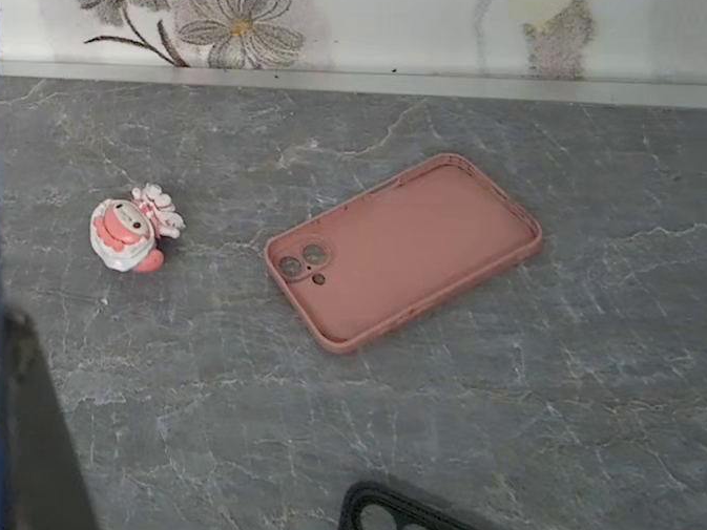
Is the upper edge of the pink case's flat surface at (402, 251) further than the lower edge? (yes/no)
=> Yes
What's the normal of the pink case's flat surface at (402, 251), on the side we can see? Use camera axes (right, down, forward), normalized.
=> (-0.02, -0.53, -0.85)
